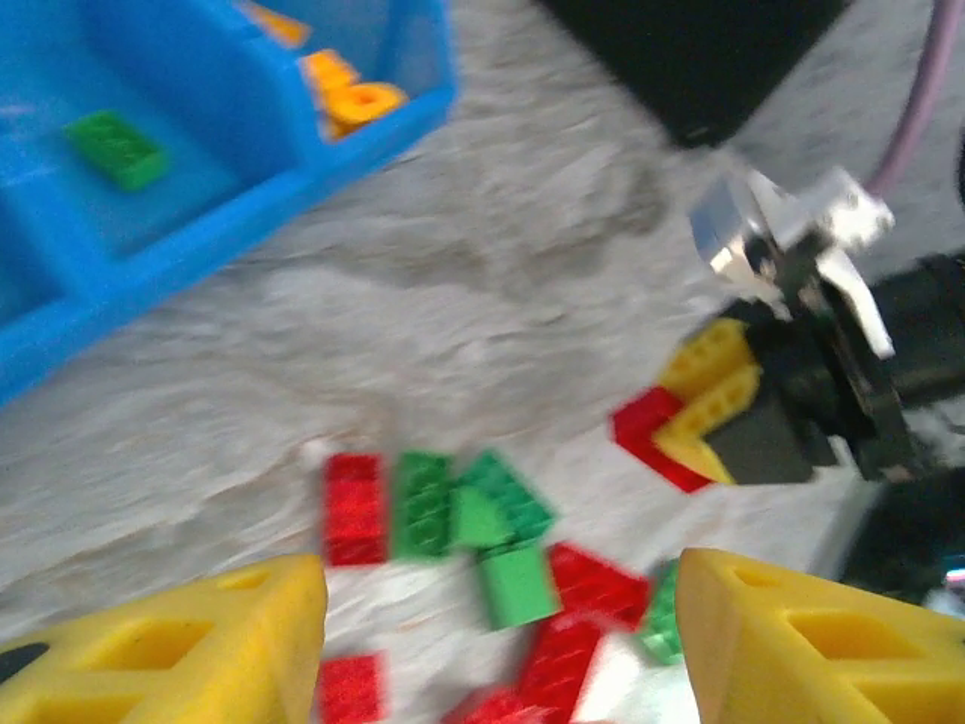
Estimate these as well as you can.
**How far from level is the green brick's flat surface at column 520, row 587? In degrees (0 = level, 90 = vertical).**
1°

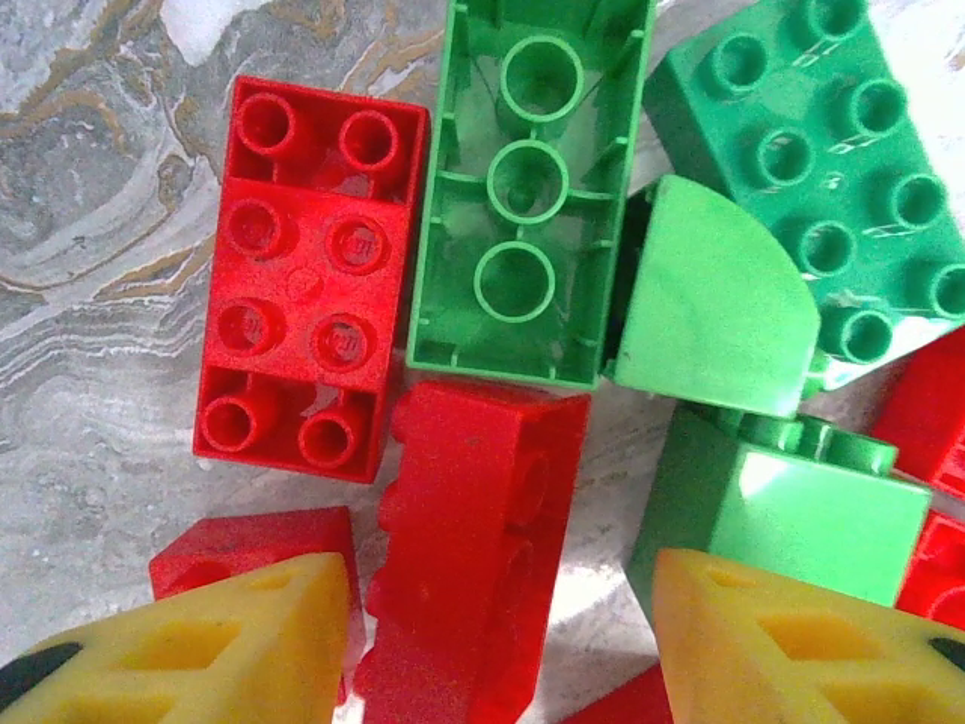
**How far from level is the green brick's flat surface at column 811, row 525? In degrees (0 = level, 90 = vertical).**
1°

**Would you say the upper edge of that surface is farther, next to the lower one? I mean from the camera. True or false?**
false

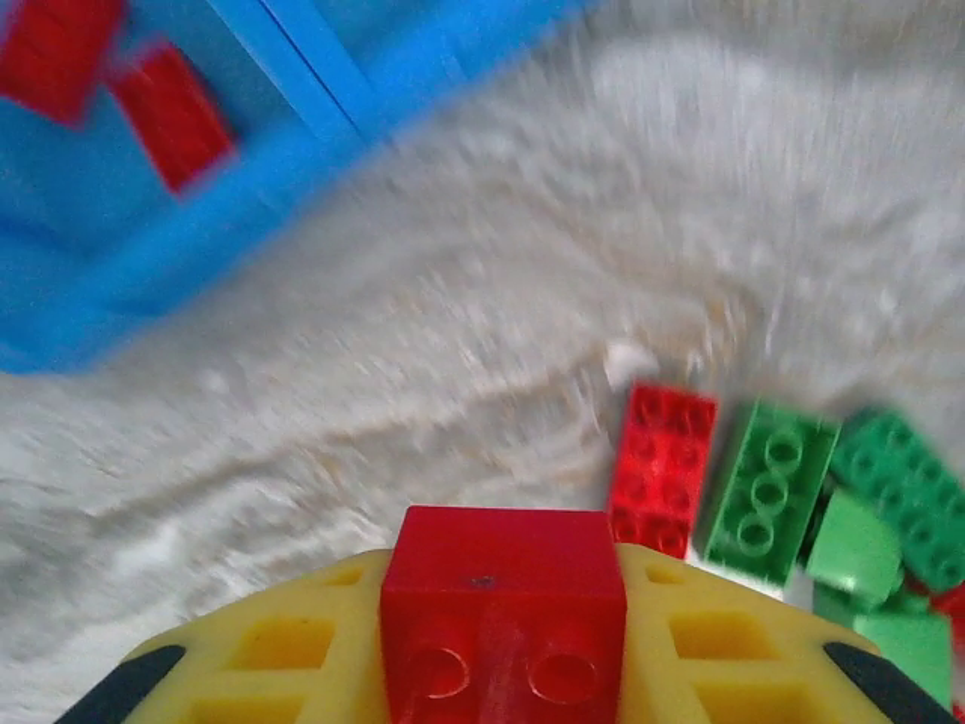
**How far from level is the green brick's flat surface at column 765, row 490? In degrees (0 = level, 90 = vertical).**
8°

